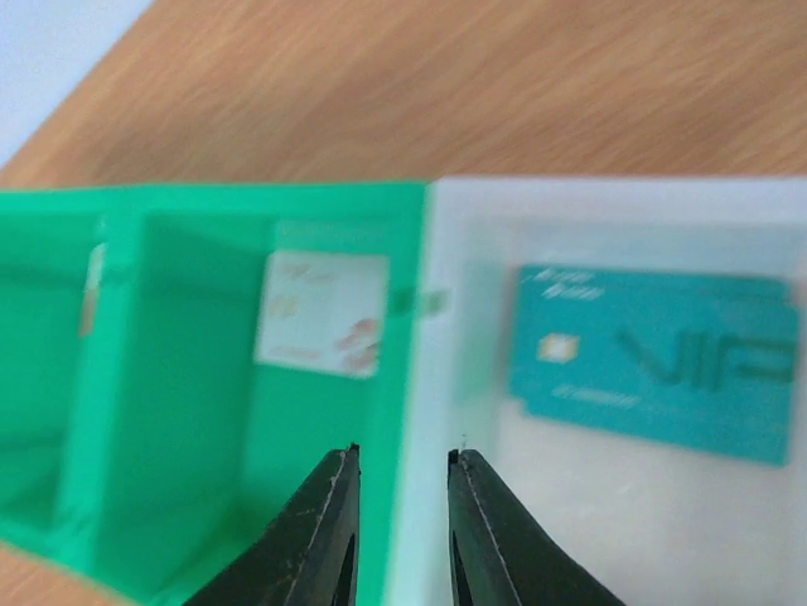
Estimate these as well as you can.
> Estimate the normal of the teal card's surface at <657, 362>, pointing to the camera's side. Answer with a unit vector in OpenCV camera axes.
(-0.36, -0.05, -0.93)
